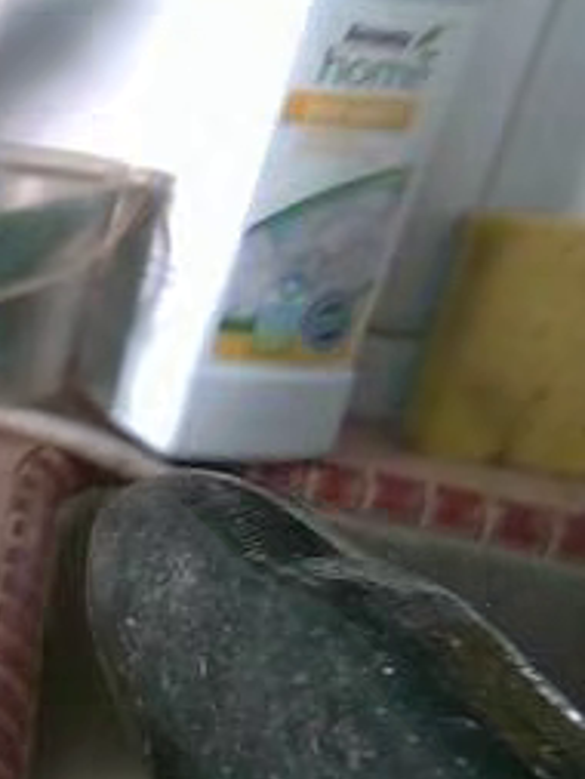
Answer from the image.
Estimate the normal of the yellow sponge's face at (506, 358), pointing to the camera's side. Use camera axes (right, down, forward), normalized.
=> (0.14, 0.24, -0.96)
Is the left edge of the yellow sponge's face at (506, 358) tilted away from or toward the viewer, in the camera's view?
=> toward
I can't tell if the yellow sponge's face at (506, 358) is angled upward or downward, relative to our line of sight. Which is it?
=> down
